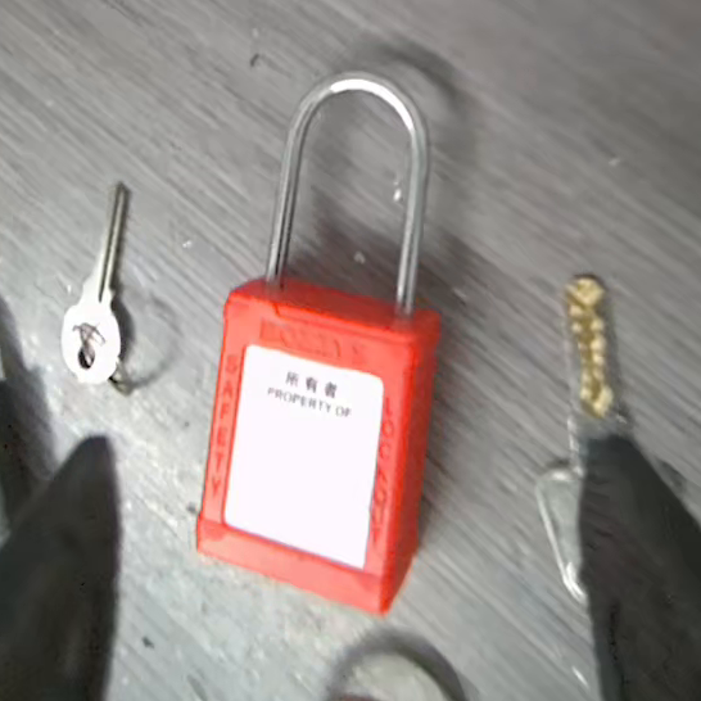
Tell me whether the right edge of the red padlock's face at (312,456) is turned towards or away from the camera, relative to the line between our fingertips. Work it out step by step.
Normal (right, down, forward): x=-0.30, y=0.23, z=-0.92
Line between the fingertips: x=1.00, y=-0.01, z=0.00
Result: towards
